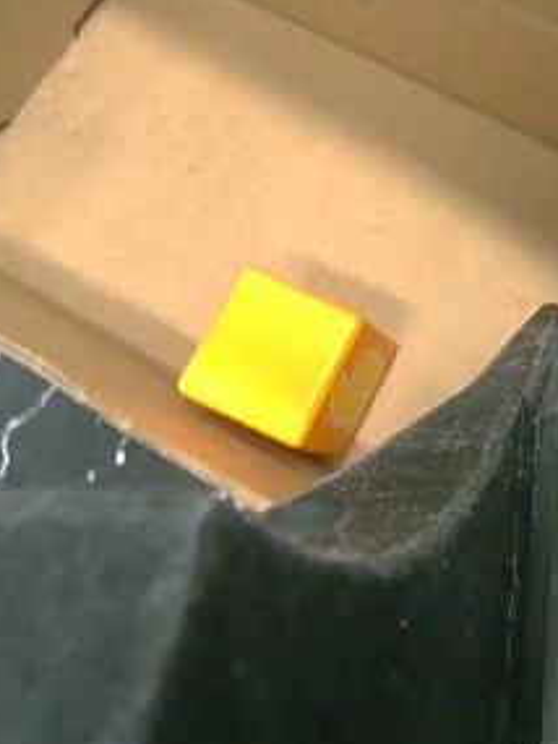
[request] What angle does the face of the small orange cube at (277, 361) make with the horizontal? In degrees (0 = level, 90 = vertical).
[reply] 1 degree
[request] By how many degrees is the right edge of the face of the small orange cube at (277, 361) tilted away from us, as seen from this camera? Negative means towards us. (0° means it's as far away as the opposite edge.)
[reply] -19
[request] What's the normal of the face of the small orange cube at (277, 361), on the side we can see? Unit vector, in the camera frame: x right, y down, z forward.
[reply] x=-0.32, y=-0.19, z=-0.93
